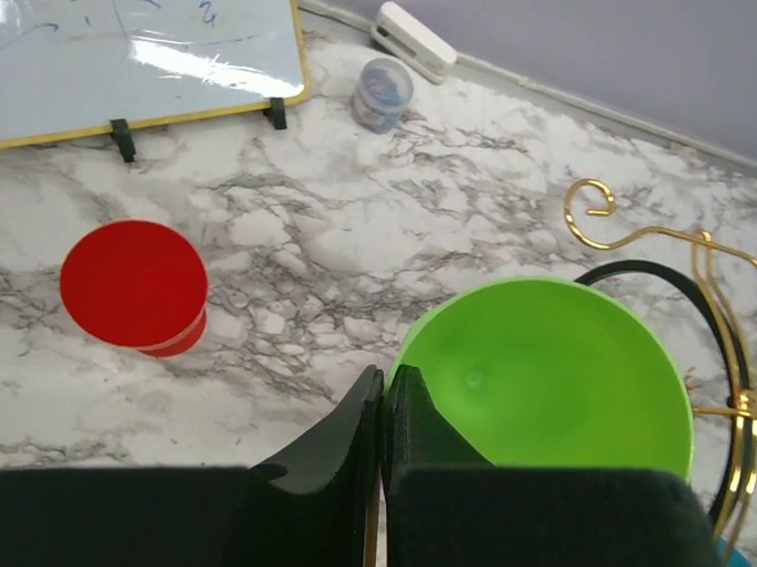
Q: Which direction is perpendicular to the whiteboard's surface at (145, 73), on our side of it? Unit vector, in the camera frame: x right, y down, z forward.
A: (0.44, 0.31, -0.84)
